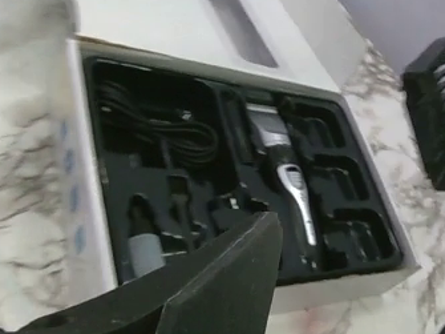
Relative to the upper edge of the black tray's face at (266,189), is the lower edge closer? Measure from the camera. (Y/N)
Y
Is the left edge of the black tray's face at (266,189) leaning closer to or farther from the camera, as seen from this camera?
Closer to the camera.
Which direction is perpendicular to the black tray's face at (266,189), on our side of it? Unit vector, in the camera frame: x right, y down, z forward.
x=0.46, y=-0.55, z=-0.70
